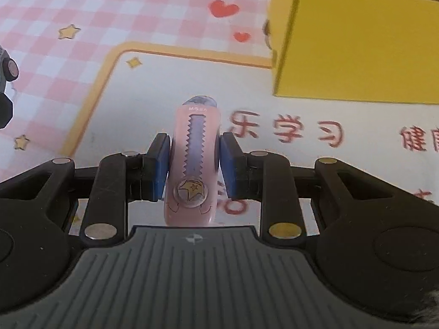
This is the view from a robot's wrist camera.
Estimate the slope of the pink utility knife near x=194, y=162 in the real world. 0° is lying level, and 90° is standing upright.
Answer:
7°.
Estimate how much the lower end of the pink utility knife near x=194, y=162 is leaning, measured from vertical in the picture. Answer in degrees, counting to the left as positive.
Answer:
4
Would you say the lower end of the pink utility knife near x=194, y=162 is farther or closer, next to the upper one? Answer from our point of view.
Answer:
Closer.
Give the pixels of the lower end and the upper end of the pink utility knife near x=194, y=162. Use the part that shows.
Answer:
x=190, y=228 and x=199, y=95
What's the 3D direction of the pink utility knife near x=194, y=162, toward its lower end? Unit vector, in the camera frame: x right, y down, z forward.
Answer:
x=-0.02, y=0.95, z=-0.31
